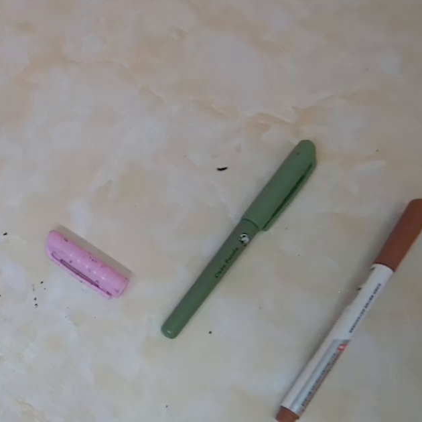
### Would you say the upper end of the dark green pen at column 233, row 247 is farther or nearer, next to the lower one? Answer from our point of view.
Farther.

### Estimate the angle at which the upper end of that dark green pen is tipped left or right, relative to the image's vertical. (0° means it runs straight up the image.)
Right by 39°.

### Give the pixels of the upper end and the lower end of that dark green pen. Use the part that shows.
column 316, row 144 and column 163, row 334

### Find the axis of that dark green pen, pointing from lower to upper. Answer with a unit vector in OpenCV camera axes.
x=0.57, y=-0.73, z=0.37

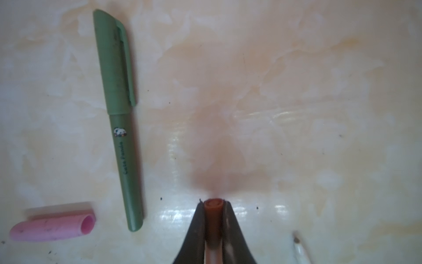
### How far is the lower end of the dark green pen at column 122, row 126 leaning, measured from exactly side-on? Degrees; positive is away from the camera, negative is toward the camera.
8

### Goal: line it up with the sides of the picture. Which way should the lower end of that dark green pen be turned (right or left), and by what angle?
Turn it left by 7°.

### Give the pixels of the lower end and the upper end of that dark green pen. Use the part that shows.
column 136, row 230 and column 107, row 12

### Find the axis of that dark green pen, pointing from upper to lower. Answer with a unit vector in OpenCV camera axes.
x=0.05, y=0.98, z=0.18

